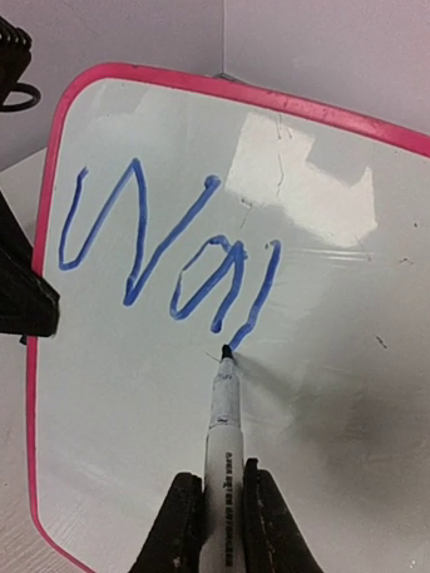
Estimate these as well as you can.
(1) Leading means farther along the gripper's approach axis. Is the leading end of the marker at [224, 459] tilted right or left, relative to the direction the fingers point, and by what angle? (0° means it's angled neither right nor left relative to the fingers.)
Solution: Right by 1 deg.
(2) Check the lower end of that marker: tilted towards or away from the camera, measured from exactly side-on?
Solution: Towards.
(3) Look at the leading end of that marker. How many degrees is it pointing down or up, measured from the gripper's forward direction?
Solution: Down by 9 deg.
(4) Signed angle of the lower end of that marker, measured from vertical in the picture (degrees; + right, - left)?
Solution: -1
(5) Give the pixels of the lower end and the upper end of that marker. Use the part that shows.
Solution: [222, 572] and [226, 345]
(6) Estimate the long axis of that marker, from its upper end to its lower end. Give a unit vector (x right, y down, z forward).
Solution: [-0.03, 0.32, -0.95]
